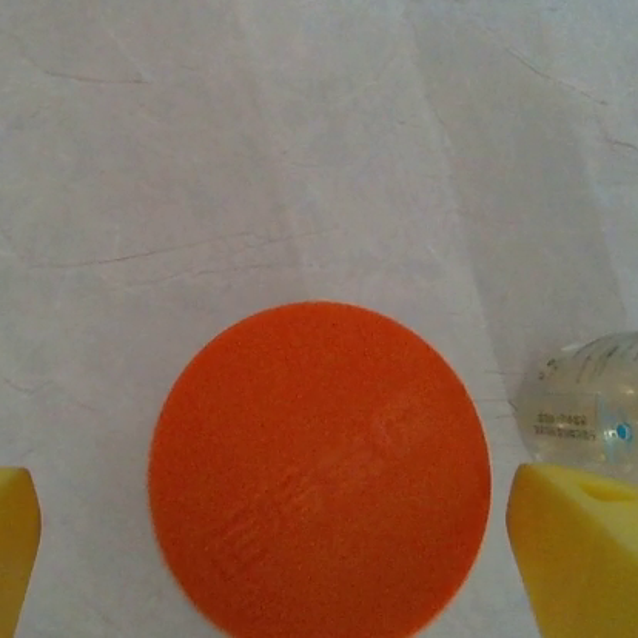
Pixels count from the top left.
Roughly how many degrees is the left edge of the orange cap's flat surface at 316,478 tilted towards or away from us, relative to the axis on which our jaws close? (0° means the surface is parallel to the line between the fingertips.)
6° towards.

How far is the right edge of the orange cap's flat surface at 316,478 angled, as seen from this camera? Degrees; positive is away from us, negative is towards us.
10

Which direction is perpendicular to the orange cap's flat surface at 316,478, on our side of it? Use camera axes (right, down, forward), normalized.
[0.18, -0.18, -0.97]

